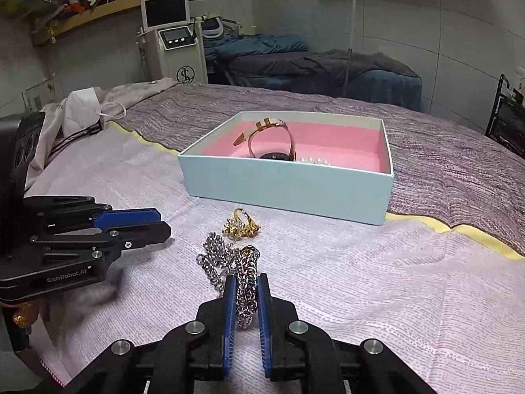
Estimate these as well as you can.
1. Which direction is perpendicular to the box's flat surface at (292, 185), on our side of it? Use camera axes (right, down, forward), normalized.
x=-0.37, y=0.55, z=-0.75
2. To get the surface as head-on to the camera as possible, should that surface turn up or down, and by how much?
turn it 32° up
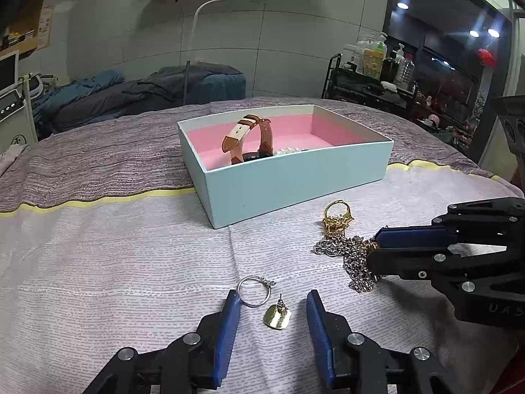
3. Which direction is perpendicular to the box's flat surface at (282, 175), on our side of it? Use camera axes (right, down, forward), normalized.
x=0.44, y=0.50, z=-0.74
